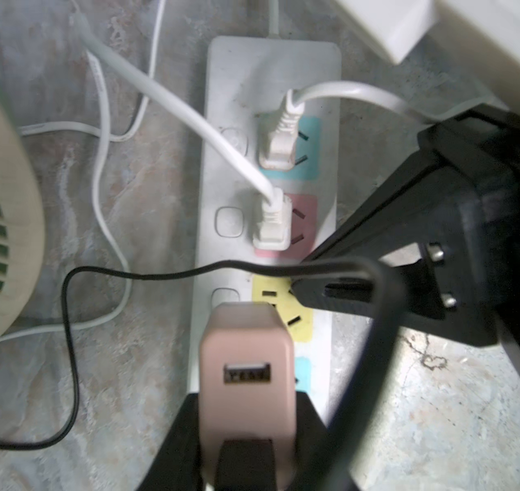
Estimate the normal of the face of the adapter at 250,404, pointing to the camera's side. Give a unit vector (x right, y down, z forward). (0.10, -0.09, -0.99)
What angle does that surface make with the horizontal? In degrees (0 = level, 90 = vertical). 3°
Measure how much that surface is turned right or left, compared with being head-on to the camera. 4° right
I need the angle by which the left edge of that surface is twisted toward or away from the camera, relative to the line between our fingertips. 3° toward
